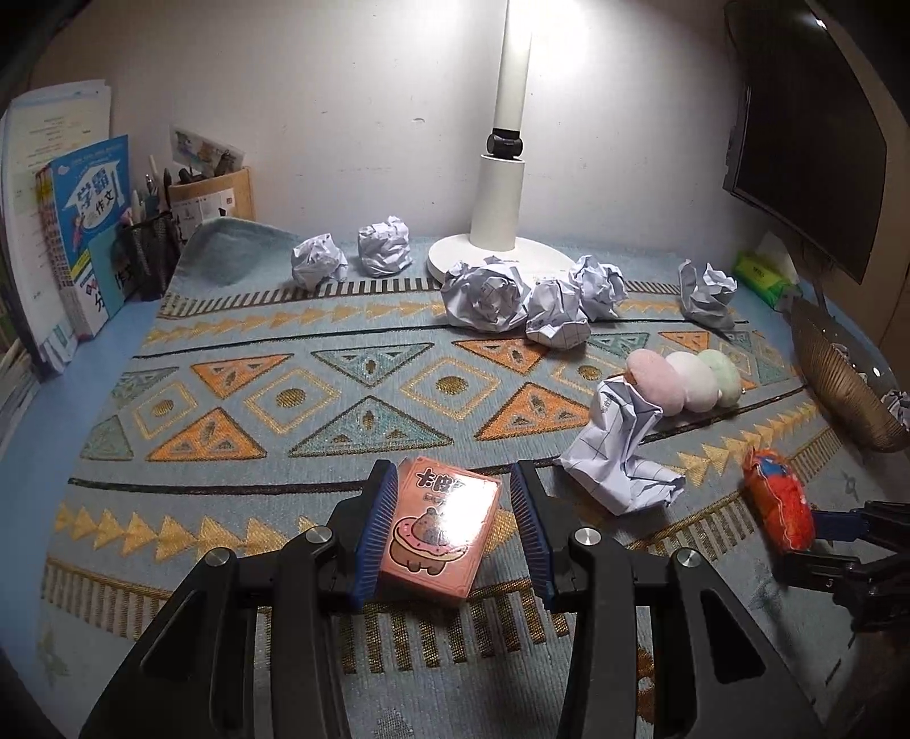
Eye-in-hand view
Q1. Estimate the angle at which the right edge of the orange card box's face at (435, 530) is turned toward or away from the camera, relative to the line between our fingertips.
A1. Away by 3 deg.

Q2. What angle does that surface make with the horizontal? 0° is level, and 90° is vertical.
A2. 8 deg.

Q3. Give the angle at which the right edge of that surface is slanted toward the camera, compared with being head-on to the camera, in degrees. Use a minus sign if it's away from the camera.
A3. -2

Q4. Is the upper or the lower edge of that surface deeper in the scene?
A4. Upper.

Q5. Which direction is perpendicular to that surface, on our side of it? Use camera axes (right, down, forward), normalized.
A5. x=0.08, y=-0.66, z=-0.74

